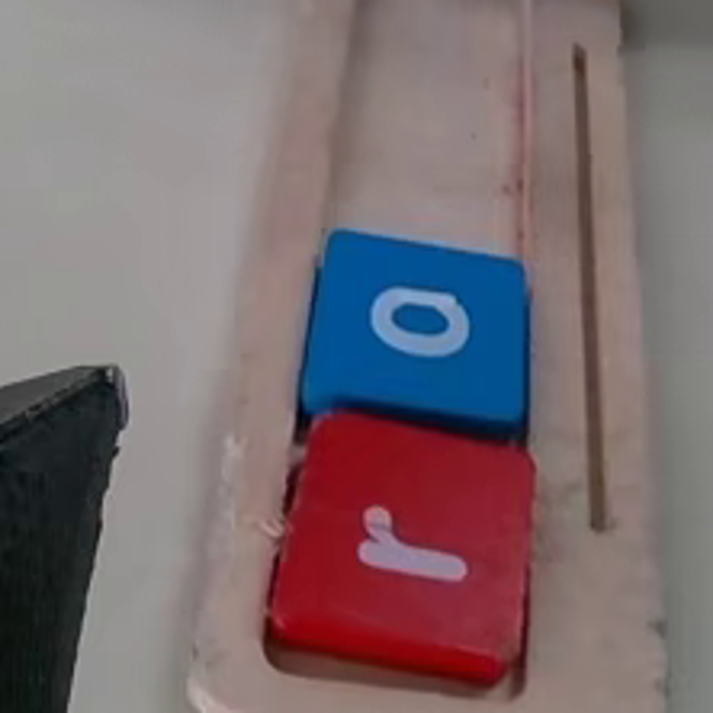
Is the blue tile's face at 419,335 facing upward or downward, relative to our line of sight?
Up
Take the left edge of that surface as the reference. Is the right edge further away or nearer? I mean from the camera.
Further away
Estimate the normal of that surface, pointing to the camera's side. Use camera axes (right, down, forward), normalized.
x=0.14, y=-0.61, z=-0.78
